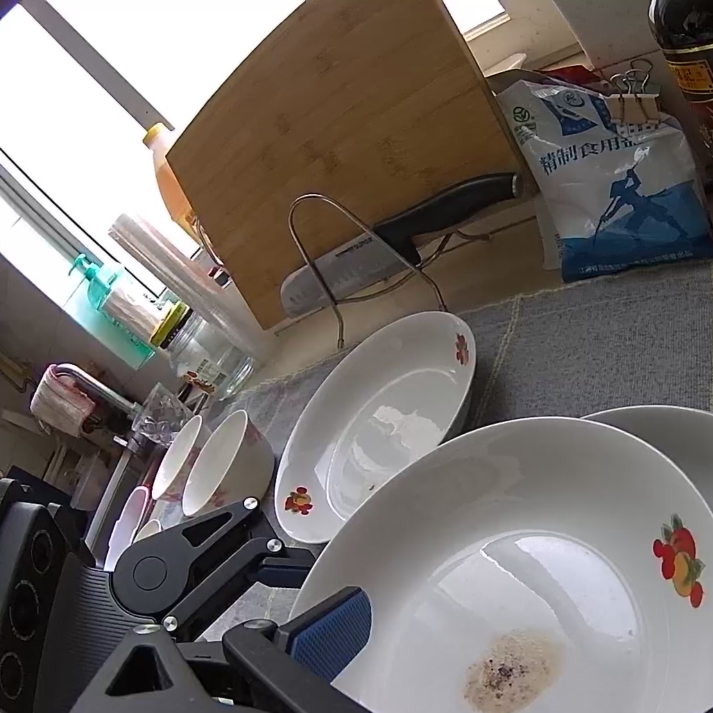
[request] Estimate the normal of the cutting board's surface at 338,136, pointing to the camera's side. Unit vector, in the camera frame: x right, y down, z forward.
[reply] [-0.54, 0.51, -0.67]
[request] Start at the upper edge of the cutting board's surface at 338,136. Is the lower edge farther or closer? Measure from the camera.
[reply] farther
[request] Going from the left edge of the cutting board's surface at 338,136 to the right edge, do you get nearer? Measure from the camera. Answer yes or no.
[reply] yes
